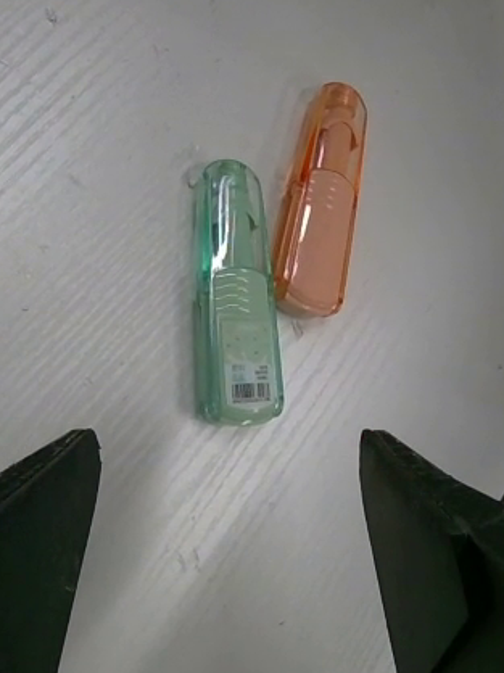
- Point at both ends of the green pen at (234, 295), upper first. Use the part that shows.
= (227, 160) and (242, 424)
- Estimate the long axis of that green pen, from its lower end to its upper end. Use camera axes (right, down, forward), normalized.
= x=-0.06, y=-0.99, z=0.14
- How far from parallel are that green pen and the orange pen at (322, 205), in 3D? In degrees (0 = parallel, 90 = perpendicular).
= 16 degrees.
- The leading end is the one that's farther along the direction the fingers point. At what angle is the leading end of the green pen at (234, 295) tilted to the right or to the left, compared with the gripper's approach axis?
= Left by 4 degrees.
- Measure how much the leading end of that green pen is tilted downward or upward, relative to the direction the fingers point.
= Up by 35 degrees.
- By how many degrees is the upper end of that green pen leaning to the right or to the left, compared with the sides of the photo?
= Left by 3 degrees.
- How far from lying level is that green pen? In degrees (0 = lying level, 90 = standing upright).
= 2 degrees.
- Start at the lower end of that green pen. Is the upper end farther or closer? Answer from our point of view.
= Farther.
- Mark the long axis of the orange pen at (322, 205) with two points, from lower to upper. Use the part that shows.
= (301, 315) and (345, 84)
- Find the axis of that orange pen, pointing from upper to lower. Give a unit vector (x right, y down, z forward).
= x=-0.20, y=0.95, z=-0.23
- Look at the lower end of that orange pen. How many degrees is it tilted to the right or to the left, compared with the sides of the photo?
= Left by 11 degrees.
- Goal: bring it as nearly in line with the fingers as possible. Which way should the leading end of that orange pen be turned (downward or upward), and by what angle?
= Turn it down by 29 degrees.
